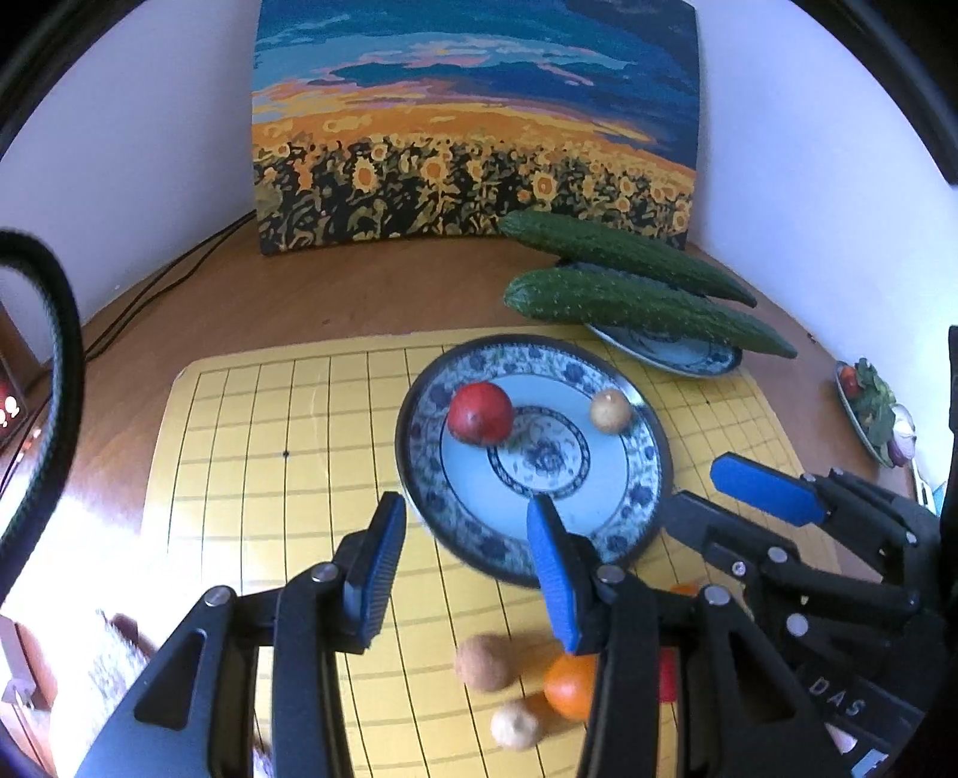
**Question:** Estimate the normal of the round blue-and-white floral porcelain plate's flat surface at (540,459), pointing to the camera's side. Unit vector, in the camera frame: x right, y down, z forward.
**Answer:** x=0.15, y=-0.61, z=-0.78

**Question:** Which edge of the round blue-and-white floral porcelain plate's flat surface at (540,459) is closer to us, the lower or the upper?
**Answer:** lower

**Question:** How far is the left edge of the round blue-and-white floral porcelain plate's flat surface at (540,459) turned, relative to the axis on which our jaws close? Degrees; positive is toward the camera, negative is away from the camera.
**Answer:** 6

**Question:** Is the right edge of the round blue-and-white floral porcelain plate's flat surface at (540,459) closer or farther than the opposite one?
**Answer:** farther

